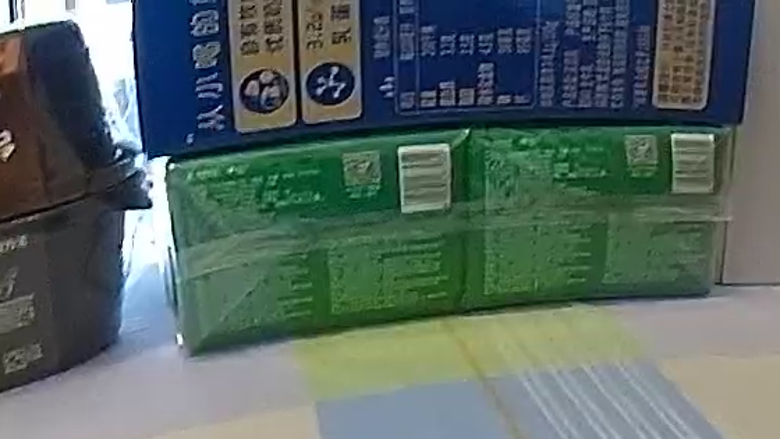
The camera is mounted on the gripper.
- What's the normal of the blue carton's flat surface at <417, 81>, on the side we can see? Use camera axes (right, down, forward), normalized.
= (0.20, 0.21, -0.96)
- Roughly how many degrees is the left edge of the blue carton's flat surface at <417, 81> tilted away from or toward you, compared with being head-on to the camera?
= 13 degrees toward.
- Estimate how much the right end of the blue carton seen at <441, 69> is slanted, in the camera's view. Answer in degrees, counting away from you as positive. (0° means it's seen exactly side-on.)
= 15
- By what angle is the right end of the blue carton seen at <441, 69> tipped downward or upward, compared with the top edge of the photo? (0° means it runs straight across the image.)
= 0 degrees.
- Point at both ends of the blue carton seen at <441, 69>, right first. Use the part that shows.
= <748, 90> and <135, 94>
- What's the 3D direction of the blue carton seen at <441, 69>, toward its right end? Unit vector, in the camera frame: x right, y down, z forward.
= (0.98, -0.04, 0.20)
